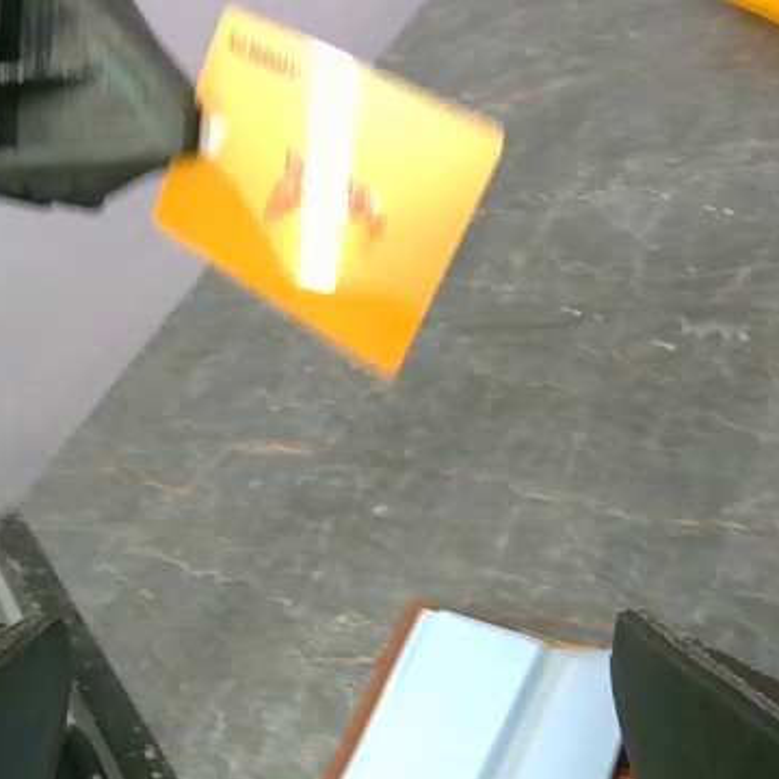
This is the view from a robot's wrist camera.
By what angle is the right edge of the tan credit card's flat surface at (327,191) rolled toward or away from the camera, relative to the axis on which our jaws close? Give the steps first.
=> Normal (right, down, forward): x=-0.47, y=-0.06, z=-0.88
Line between the fingertips: x=1.00, y=0.00, z=0.04
Result: 31 degrees toward
